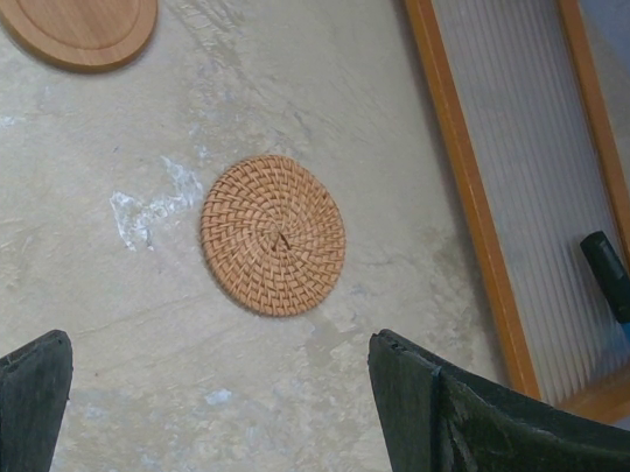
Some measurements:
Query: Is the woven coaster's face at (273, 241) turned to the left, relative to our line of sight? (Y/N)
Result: N
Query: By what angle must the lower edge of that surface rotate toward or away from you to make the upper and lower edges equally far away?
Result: turn it 11 deg away from me
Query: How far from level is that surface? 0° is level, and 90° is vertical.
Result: 0 deg
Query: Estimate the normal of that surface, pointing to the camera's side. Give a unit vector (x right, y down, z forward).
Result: x=0.54, y=-0.17, z=-0.83
